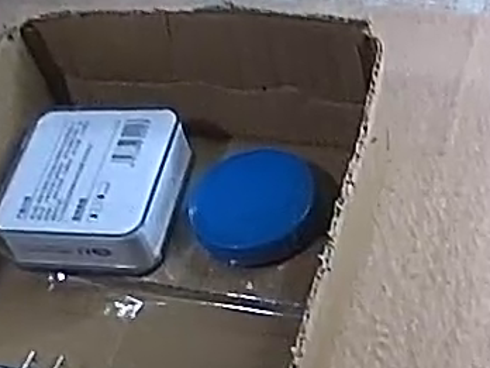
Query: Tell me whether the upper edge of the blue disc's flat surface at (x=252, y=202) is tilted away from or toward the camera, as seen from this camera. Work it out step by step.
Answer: Normal (right, down, forward): x=-0.25, y=-0.63, z=-0.74
Result: Away from the camera.
